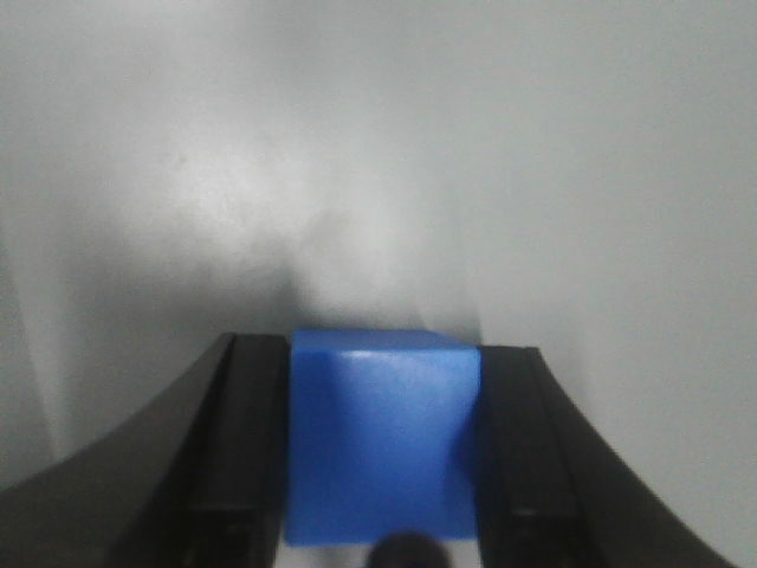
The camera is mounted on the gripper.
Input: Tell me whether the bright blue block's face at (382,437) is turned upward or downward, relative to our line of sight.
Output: down
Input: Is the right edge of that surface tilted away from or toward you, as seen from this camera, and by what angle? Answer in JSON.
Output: {"direction": "away", "degrees": 6}
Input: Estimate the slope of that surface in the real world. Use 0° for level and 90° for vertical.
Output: 6 degrees
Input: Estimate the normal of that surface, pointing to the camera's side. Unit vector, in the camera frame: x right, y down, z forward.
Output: (0.09, 0.08, -0.99)
